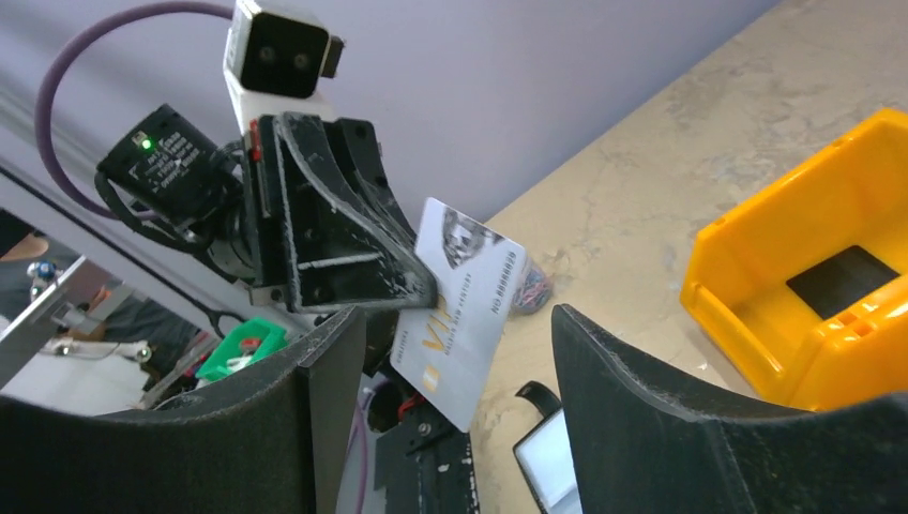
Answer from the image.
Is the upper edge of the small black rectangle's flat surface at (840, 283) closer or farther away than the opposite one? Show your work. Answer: Normal (right, down, forward): [-0.63, -0.61, -0.47]
Result: farther away
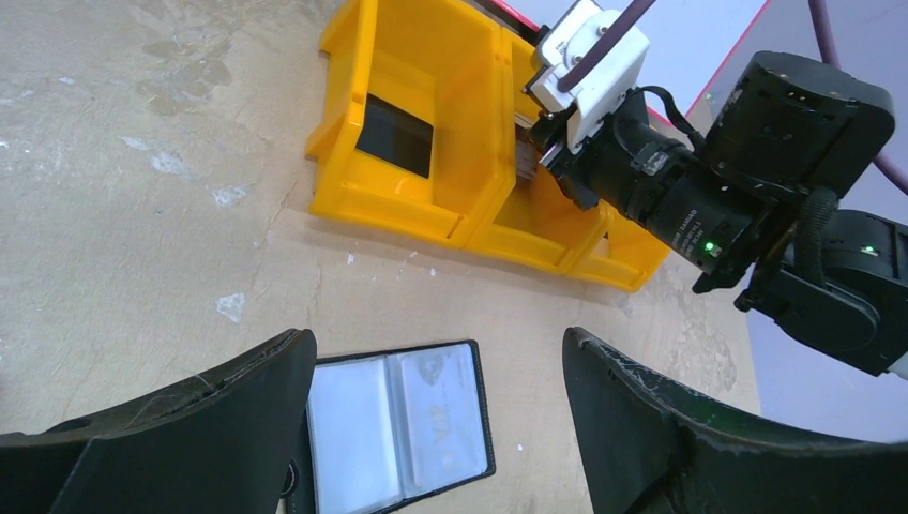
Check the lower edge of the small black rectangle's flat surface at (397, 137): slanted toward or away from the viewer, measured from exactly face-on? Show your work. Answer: Normal (right, down, forward): [0.59, -0.23, -0.77]
Result: toward the viewer
